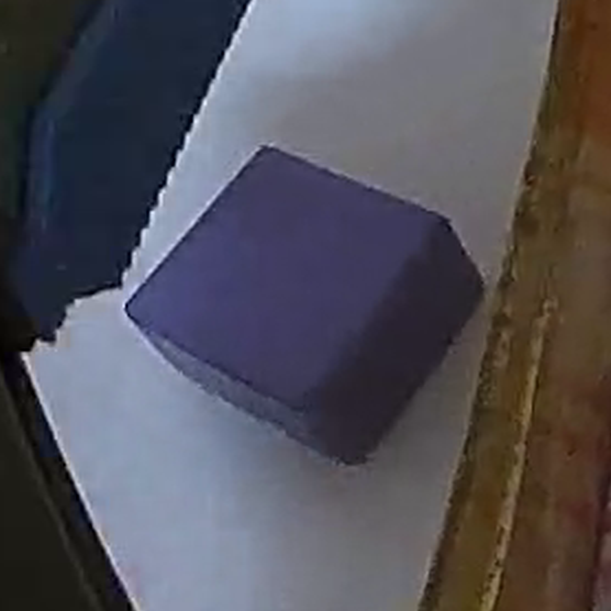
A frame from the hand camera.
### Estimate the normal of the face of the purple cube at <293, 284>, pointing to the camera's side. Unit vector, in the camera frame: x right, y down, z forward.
x=-0.38, y=-0.52, z=-0.76

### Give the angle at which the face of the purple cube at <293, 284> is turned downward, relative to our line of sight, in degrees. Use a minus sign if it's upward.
-35

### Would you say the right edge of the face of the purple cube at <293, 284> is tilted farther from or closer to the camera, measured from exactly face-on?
Closer.

